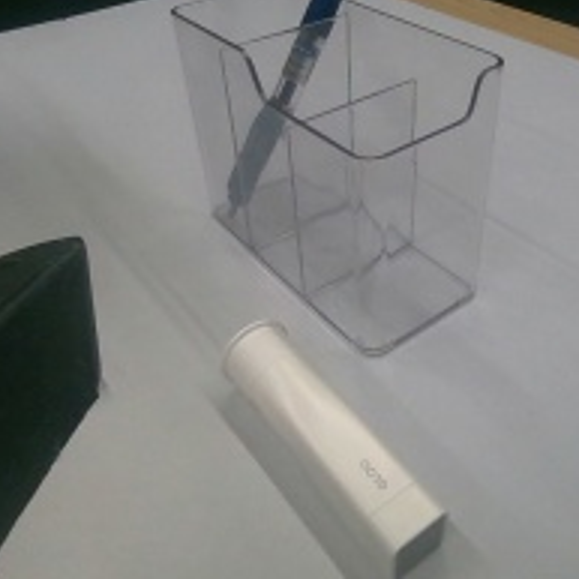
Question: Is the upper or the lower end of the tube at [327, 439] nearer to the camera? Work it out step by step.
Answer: Ends: upper [237, 335]; lower [426, 554]
Axis, lower to upper (right, down, forward): x=-0.57, y=-0.56, z=0.61
Result: lower

